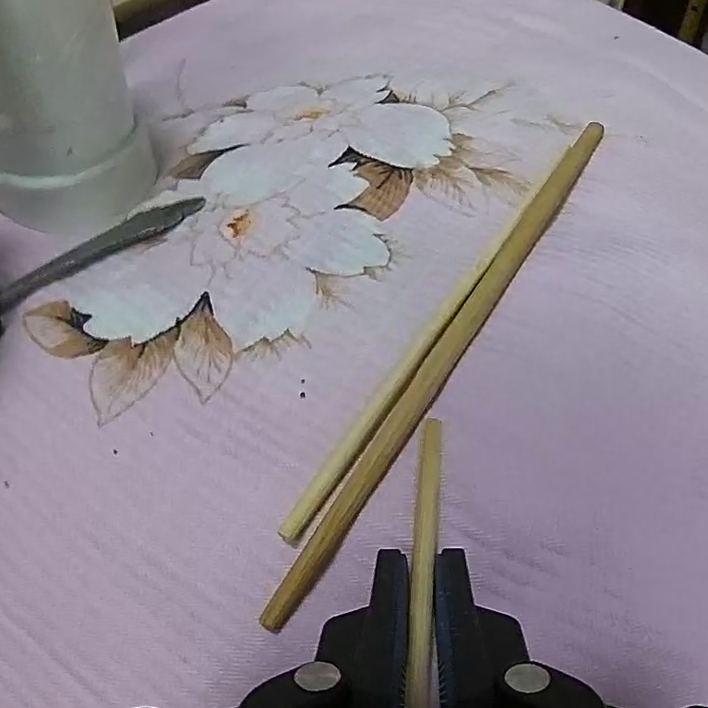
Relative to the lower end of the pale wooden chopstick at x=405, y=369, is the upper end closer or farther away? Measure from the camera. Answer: farther away
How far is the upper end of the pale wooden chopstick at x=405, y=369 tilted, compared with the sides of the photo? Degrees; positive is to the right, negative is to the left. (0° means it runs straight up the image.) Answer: 36
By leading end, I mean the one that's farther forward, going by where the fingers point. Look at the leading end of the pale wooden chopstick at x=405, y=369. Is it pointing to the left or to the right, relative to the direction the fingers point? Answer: right
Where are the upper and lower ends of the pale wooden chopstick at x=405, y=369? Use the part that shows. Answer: x=528, y=201 and x=284, y=539
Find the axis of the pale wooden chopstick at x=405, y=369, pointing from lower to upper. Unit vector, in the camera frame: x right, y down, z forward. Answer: x=0.54, y=-0.67, z=0.52
